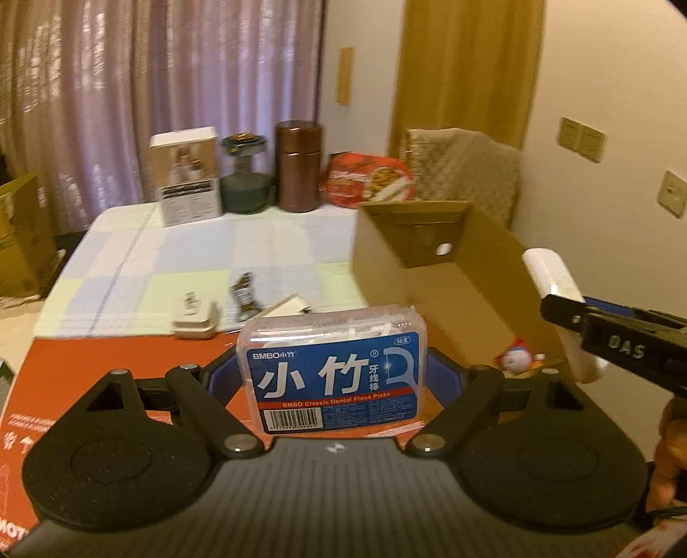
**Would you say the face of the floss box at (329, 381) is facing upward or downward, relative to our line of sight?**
downward

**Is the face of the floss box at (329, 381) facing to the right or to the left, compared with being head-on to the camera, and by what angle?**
6° to the right

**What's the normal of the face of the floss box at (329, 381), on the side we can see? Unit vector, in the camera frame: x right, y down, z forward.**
[0.14, 0.11, -0.98]

